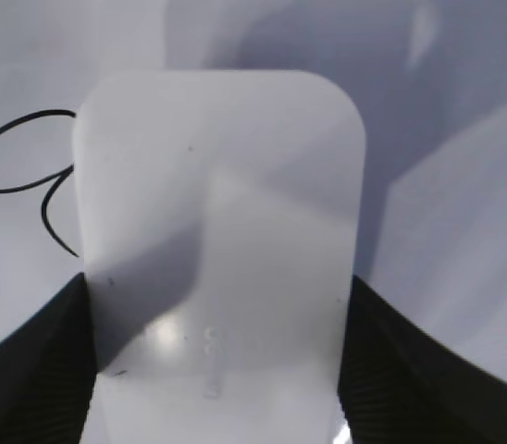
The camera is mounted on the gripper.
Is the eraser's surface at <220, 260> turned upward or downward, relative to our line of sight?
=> Downward
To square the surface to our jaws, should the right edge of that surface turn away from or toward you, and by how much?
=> Turn it away from me by 3°
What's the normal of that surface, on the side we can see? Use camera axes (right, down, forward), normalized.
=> x=0.04, y=0.33, z=-0.94
